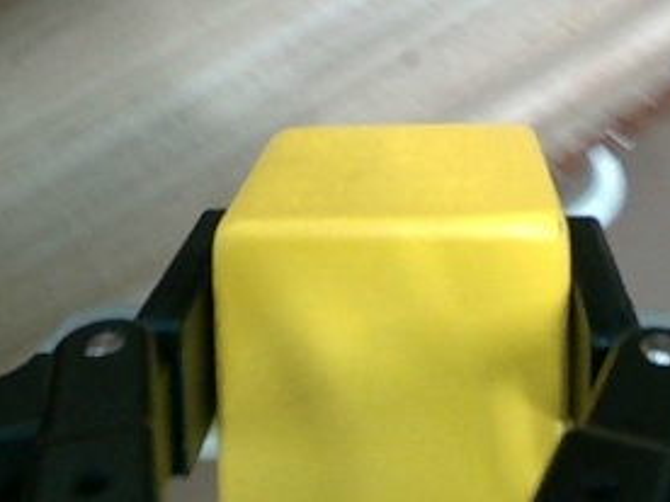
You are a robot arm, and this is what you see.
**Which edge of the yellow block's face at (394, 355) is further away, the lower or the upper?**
Lower.

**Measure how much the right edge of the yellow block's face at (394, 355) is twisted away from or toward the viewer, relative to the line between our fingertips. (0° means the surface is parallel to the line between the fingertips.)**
1° away.

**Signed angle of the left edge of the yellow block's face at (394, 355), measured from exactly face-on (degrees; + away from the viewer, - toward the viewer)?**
2

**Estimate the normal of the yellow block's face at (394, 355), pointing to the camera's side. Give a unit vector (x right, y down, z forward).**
(-0.10, 0.35, -0.93)

